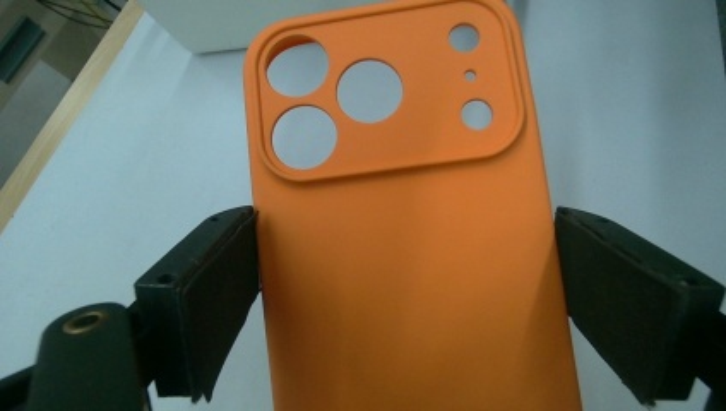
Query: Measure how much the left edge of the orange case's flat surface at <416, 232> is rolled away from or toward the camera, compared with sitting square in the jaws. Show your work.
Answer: Normal (right, down, forward): (-0.07, -0.06, -1.00)
Line between the fingertips: (1.00, 0.00, 0.00)
Result: away from the camera by 4°
